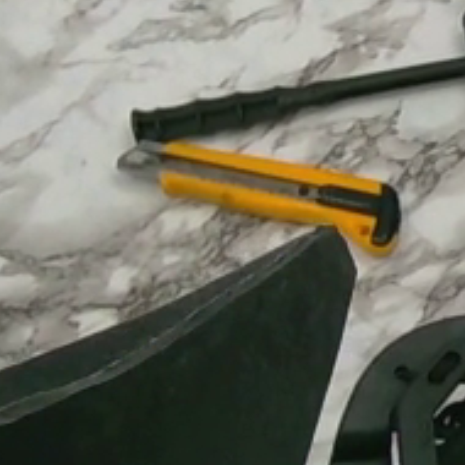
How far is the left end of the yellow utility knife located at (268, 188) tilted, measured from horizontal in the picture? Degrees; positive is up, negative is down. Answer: 12
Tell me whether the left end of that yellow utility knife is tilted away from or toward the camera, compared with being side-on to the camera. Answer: Away
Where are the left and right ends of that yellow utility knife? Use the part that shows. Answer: (120, 155) and (403, 217)
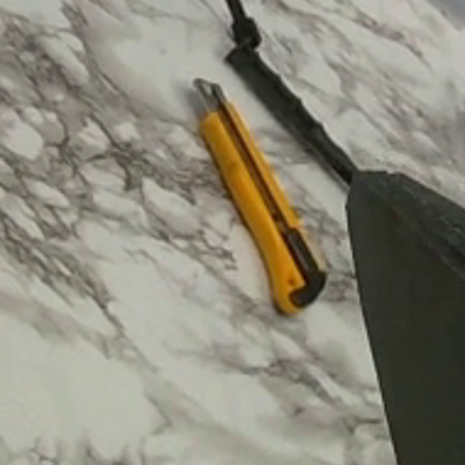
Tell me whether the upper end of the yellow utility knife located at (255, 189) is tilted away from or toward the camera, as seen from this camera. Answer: Away
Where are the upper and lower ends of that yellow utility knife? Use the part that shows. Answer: (199, 79) and (313, 304)
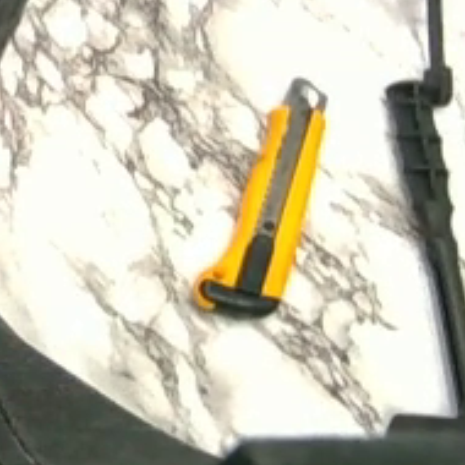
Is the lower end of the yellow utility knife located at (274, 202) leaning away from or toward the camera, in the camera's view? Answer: Toward
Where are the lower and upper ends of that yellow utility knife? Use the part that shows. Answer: (235, 320) and (313, 82)
